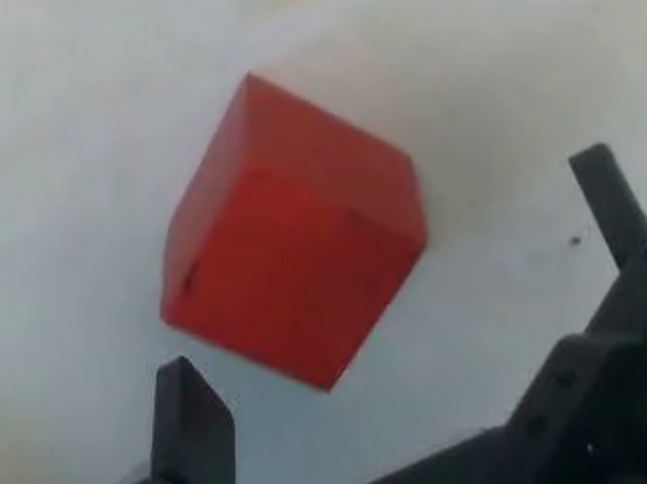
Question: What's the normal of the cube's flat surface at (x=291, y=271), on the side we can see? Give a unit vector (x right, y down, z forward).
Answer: [0.04, 0.52, -0.85]

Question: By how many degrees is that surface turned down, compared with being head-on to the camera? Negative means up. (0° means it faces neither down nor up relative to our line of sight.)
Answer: 33

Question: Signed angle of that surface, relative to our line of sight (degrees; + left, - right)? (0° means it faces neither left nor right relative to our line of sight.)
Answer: -1

